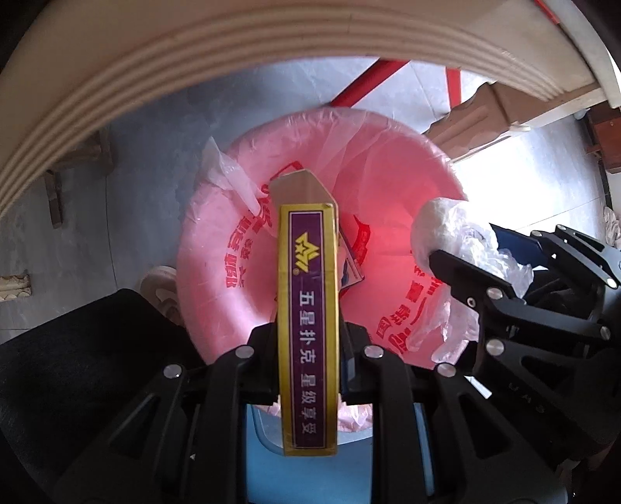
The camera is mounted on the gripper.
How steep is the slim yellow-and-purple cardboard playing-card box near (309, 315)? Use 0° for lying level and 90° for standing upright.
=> 14°
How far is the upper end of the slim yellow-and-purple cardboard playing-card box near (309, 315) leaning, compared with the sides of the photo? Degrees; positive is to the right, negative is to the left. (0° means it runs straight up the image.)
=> -1
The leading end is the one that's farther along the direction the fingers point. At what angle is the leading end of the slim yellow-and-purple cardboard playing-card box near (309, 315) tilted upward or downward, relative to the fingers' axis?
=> up by 62°
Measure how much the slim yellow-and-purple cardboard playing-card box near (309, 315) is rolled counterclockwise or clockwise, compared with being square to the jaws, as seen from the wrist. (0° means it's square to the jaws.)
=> CCW by 1°
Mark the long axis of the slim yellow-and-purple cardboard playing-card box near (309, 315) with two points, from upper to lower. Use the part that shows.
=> (308, 171) and (311, 455)
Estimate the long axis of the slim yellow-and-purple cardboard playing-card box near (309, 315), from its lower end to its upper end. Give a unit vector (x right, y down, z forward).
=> x=-0.01, y=-0.98, z=0.22
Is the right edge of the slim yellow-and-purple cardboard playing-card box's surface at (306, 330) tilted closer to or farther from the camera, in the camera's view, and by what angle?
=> closer by 2°
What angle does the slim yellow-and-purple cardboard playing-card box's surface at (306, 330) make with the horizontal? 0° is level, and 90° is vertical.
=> 15°
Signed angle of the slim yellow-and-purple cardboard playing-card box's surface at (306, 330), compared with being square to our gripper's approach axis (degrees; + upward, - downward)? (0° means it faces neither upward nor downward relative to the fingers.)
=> 28
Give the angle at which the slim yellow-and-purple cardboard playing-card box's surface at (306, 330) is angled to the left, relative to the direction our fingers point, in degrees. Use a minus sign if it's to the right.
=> 2
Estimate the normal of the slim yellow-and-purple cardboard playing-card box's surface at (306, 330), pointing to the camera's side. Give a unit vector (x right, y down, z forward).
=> x=-0.02, y=-0.21, z=-0.98
